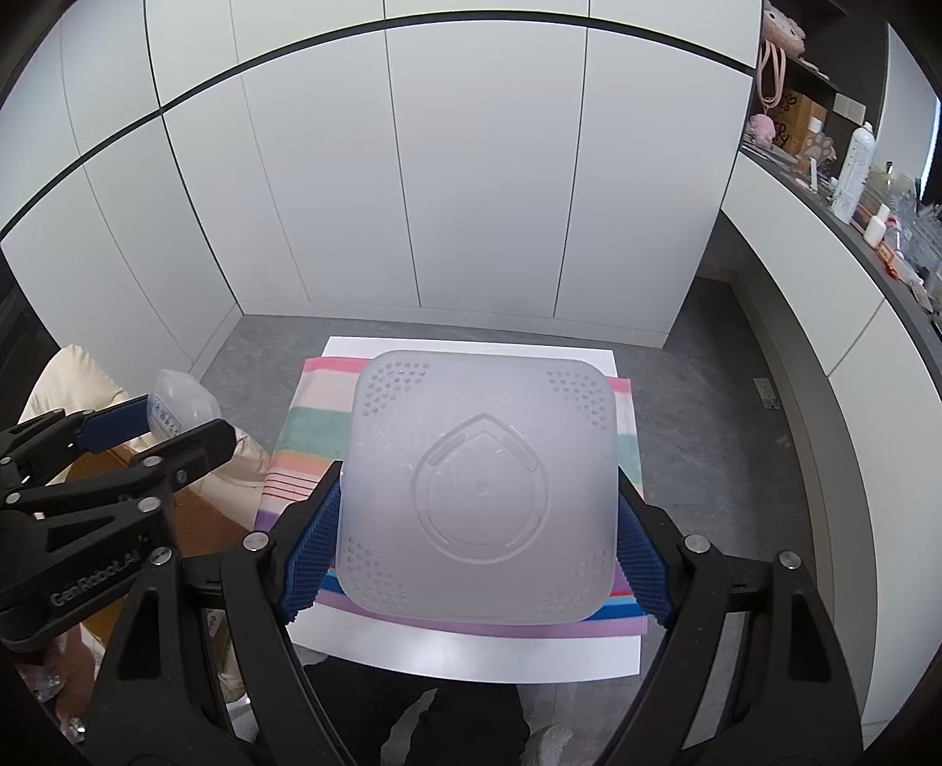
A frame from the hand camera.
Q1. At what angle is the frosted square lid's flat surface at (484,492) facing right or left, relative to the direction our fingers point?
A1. 0 deg.

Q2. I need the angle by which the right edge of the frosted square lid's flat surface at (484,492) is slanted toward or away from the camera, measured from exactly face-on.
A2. Away by 2 deg.

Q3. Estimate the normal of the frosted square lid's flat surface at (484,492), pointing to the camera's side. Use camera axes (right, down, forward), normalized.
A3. (-0.01, -0.26, -0.96)

